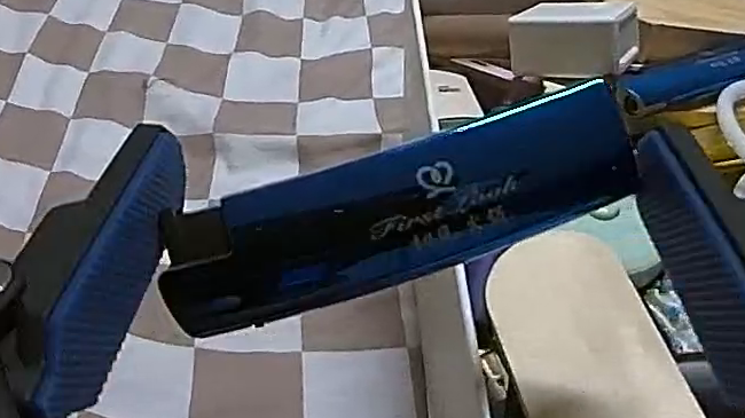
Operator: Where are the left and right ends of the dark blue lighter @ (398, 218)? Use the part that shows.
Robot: (159, 288) and (630, 127)
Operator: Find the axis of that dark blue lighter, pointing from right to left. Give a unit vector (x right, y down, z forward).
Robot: [-0.94, 0.33, 0.02]
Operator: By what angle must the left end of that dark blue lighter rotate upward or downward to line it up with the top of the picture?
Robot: Turn it 19° upward
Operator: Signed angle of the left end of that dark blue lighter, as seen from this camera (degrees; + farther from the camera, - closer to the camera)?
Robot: 0
